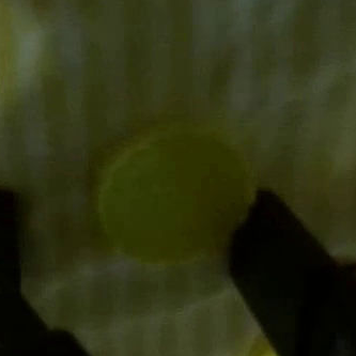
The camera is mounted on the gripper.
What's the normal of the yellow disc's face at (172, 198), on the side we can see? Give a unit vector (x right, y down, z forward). (0.26, 0.41, -0.87)
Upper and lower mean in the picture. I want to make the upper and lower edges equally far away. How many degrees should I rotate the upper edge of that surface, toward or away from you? turn it 27 deg away from me
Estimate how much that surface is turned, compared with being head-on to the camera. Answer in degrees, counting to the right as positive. 16
